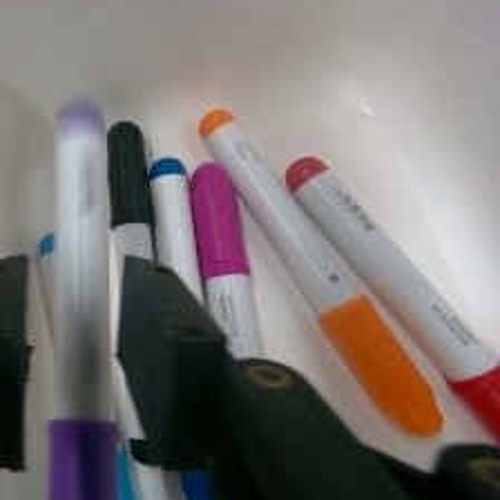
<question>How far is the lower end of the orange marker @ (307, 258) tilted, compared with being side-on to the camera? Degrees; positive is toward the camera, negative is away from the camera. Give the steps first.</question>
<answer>Ends: lower (428, 435); upper (208, 113)
Axis, upper to lower (right, down, forward): [0.50, 0.85, -0.16]
Result: 6</answer>
